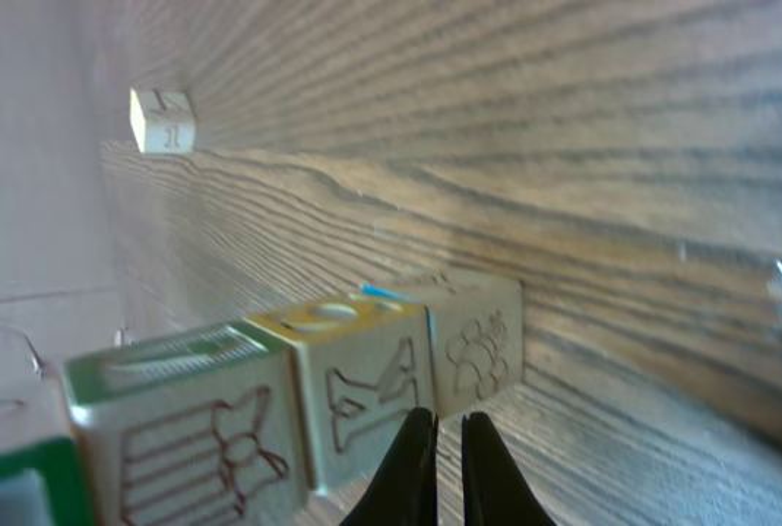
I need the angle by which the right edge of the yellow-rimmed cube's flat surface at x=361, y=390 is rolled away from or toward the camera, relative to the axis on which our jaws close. Away from the camera by 44°
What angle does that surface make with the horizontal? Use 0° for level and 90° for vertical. 89°
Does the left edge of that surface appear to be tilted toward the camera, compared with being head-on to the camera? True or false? True
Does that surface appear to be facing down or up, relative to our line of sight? Down
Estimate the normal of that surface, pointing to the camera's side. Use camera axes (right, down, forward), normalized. [0.58, 0.09, -0.81]
